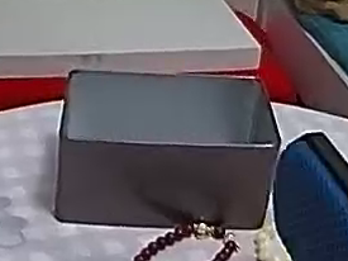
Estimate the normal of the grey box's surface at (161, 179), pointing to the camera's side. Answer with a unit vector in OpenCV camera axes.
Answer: [0.05, 0.51, -0.86]
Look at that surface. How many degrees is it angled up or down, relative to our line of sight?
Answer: down by 34 degrees
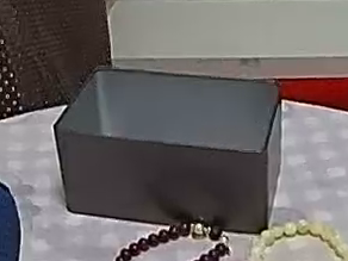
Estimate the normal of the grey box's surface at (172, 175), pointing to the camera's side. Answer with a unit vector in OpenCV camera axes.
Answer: [-0.22, 0.50, -0.84]
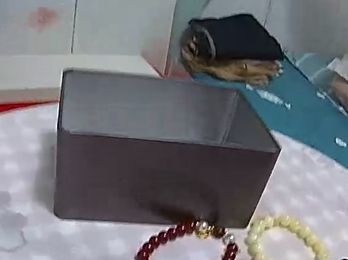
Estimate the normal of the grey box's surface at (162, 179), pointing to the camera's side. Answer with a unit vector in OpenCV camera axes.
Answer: [0.19, 0.51, -0.84]
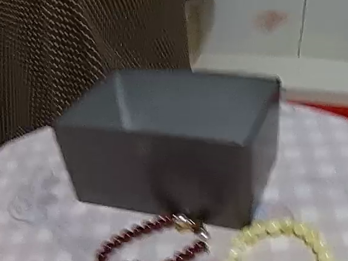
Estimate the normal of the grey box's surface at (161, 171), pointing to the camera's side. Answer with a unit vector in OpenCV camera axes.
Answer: [-0.40, 0.51, -0.76]
